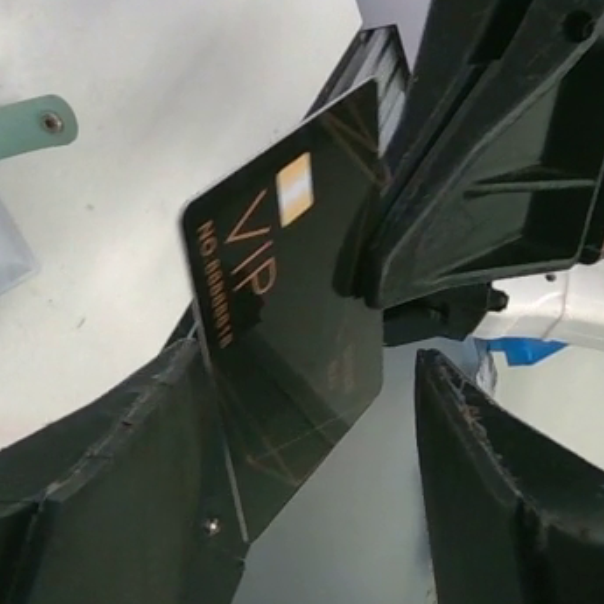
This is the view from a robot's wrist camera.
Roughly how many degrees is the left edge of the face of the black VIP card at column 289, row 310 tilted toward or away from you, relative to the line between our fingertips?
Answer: Toward by 54 deg
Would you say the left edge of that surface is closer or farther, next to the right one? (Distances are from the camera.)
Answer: Closer
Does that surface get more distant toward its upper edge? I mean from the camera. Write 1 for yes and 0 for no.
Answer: 0
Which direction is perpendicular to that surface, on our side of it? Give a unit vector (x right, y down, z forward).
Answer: [0.77, 0.34, -0.53]
